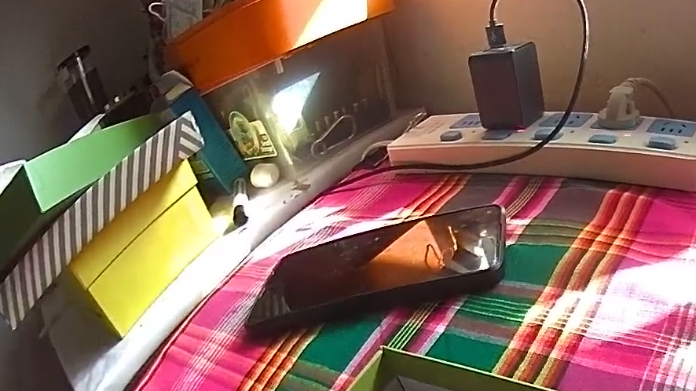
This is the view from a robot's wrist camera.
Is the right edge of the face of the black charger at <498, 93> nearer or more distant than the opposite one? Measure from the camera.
nearer
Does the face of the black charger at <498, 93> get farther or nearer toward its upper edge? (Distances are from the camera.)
nearer
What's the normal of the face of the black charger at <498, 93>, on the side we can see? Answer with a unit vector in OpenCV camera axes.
x=-0.57, y=0.52, z=-0.63
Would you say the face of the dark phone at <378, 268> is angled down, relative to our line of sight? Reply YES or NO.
NO
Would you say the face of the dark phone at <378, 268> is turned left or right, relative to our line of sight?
left
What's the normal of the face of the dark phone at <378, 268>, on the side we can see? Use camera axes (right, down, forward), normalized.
x=-0.37, y=-0.86, z=-0.36
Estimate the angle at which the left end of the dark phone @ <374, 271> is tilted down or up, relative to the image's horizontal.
down by 14 deg
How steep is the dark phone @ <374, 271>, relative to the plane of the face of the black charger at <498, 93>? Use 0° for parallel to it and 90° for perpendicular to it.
25 deg
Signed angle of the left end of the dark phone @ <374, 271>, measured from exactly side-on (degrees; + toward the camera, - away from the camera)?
-21
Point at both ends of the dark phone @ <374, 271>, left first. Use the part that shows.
<241, 310> and <510, 242>
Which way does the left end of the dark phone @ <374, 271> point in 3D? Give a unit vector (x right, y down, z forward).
x=-0.90, y=0.24, z=0.36
